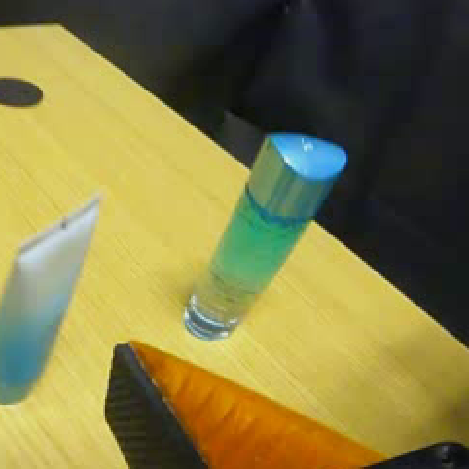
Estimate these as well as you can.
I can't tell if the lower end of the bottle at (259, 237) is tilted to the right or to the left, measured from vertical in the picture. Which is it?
left
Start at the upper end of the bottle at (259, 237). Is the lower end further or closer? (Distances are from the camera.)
further
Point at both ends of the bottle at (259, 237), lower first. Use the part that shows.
(198, 336) and (311, 134)
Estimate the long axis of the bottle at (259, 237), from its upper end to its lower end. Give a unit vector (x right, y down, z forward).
[-0.34, 0.74, 0.58]
